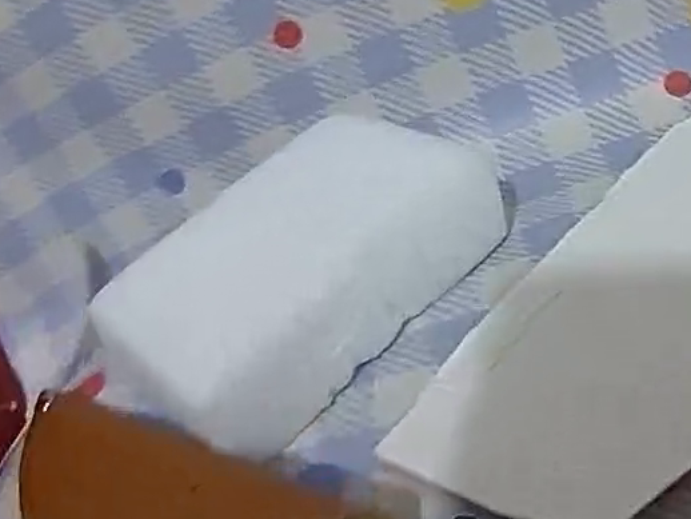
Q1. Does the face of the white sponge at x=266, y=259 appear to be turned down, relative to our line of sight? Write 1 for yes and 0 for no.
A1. 0

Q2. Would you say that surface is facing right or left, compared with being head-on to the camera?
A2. Left.

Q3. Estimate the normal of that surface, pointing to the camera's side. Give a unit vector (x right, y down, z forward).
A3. [-0.33, -0.73, -0.59]

